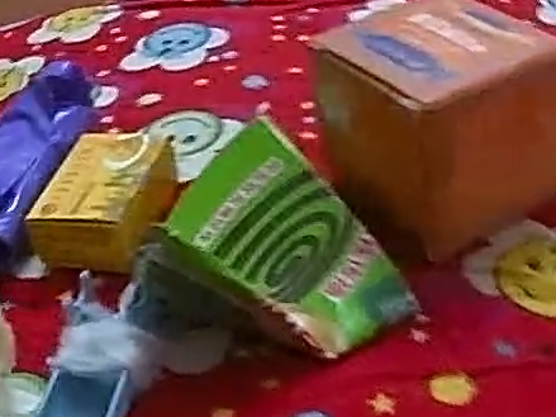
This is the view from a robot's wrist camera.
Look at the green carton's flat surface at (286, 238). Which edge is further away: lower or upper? The upper edge
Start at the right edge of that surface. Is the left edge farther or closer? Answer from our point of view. Farther
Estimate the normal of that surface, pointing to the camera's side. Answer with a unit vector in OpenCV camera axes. (-0.28, -0.47, -0.83)
